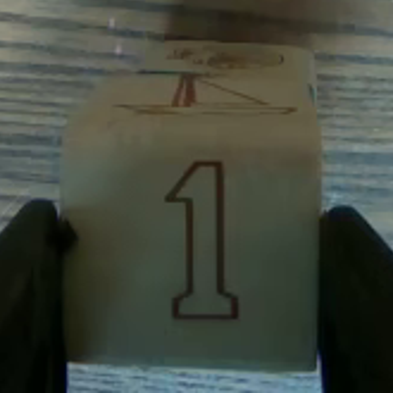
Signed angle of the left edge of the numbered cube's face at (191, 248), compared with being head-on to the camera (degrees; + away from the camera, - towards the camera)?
4
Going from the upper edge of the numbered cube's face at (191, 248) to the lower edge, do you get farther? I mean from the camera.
yes
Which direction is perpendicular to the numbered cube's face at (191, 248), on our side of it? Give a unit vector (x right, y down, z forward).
(-0.05, 0.24, -0.97)
